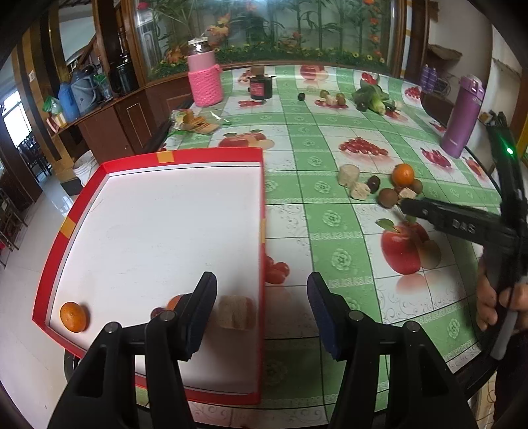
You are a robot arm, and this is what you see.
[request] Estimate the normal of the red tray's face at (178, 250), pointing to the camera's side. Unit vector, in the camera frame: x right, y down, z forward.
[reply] x=0.01, y=-0.63, z=-0.78
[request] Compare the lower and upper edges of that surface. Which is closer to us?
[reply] Lower
